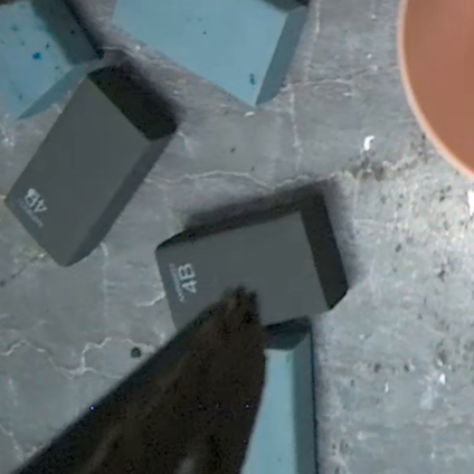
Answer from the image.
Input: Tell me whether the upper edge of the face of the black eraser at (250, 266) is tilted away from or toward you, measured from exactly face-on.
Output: Toward.
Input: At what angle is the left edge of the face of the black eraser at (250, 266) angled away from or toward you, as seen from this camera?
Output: 37° away.
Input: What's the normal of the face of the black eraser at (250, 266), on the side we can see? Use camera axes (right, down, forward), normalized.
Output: [-0.57, 0.38, -0.73]
